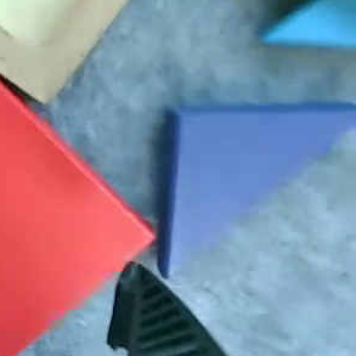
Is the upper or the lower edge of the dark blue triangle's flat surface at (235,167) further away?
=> lower
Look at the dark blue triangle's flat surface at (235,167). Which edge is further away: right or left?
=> right
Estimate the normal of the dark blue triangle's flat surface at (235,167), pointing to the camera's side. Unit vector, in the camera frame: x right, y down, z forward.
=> x=0.27, y=0.37, z=-0.89
